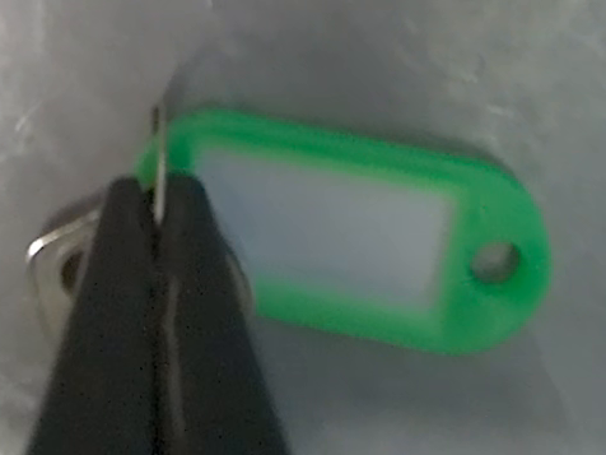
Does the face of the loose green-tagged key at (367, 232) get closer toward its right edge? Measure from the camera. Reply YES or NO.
NO
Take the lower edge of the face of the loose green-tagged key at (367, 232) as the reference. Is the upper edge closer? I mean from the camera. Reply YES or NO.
YES
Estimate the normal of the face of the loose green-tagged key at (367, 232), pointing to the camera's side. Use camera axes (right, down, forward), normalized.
x=0.10, y=0.54, z=-0.83
